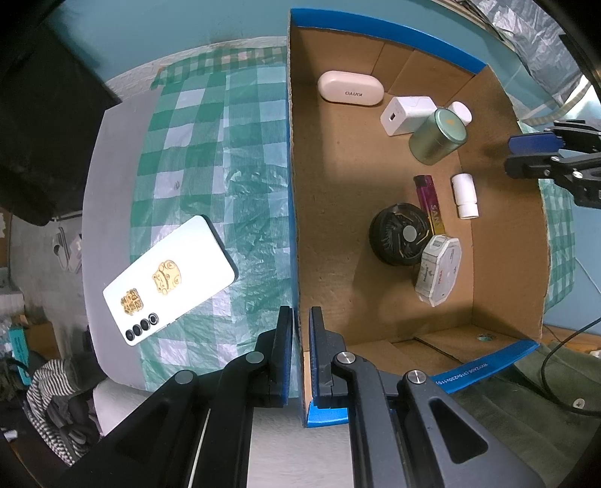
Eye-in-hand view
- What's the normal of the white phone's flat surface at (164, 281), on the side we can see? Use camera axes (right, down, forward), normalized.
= x=0.08, y=-0.09, z=-0.99
